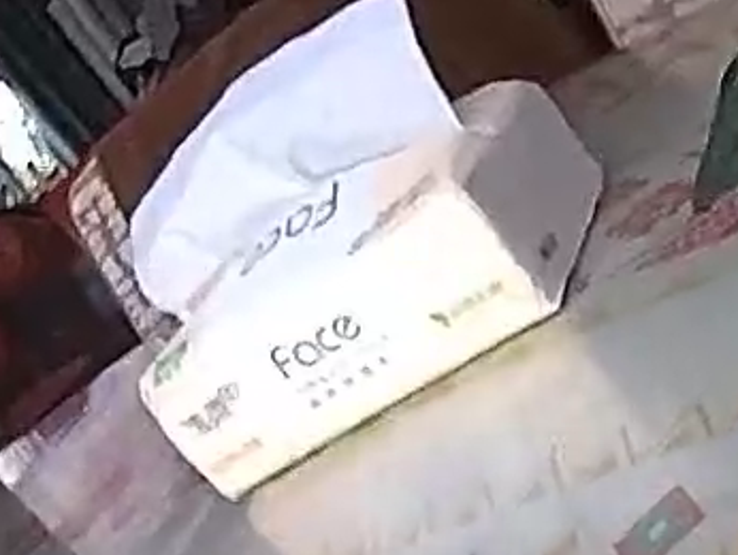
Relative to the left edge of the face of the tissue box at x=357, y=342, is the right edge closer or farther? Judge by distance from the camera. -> closer
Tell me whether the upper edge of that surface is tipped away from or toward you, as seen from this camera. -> toward
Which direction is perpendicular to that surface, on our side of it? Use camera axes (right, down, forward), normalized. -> (-0.31, 0.47, -0.83)
